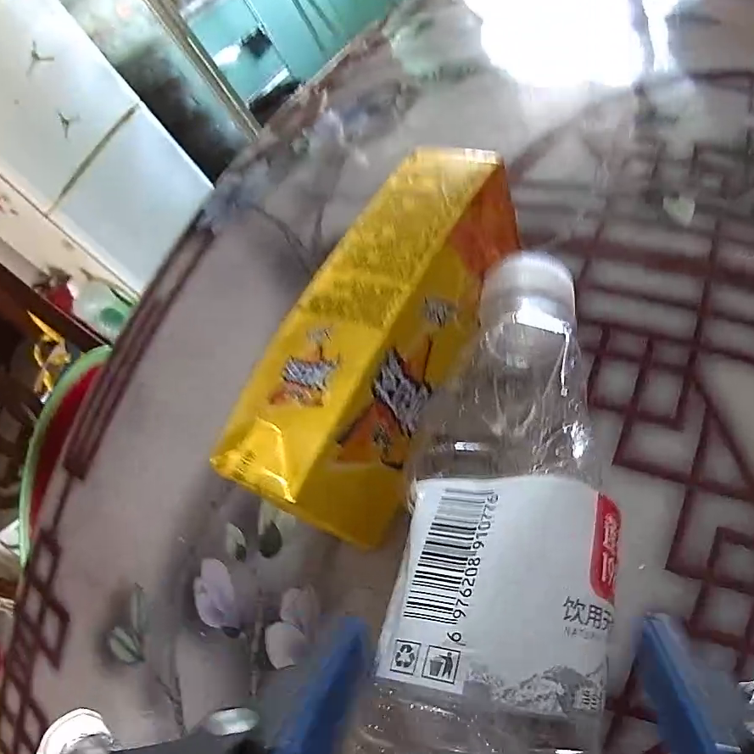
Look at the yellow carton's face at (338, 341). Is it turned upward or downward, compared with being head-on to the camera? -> Upward.
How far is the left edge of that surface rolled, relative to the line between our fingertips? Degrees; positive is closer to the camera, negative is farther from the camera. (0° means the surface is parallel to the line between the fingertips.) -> -11
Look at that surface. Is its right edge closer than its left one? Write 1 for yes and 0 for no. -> 1
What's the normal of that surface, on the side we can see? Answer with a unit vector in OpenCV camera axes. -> x=-0.39, y=-0.48, z=-0.79
